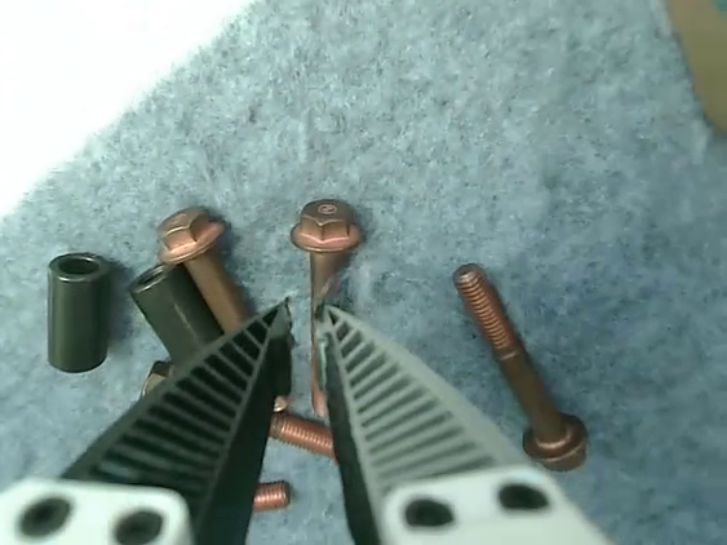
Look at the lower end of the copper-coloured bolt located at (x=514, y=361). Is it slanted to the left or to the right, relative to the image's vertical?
right
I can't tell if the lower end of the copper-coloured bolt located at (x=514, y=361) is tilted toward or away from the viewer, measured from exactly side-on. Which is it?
away
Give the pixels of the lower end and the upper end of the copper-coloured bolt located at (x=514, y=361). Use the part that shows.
(x=571, y=469) and (x=463, y=265)
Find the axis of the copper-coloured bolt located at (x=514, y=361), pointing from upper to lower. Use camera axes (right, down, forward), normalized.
x=0.47, y=0.83, z=0.31
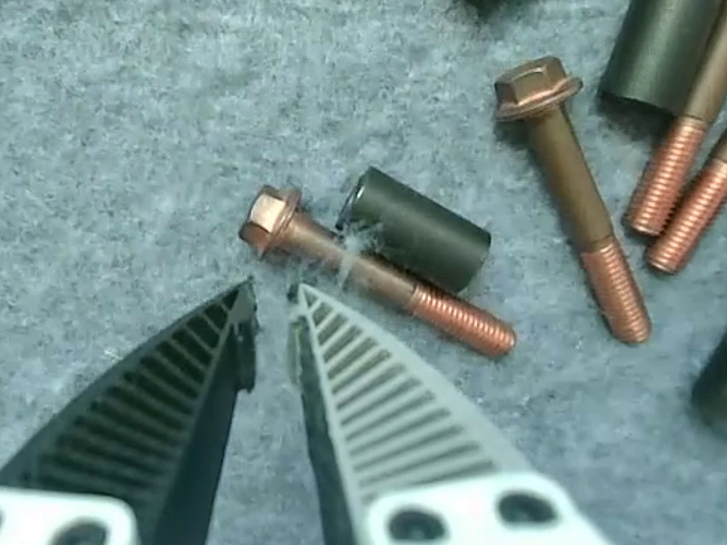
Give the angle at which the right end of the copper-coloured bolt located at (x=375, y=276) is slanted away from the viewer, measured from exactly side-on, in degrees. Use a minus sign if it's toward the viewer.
15
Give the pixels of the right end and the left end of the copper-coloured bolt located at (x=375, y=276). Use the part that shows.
(x=512, y=348) and (x=249, y=210)
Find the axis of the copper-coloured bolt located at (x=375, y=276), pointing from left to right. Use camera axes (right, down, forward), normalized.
x=0.86, y=0.45, z=0.23
